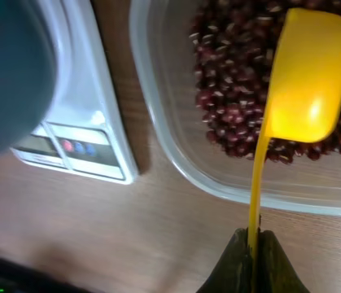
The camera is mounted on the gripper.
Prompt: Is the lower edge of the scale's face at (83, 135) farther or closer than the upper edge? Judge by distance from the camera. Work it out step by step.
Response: Normal (right, down, forward): [-0.54, 0.51, -0.67]
Result: Farther.

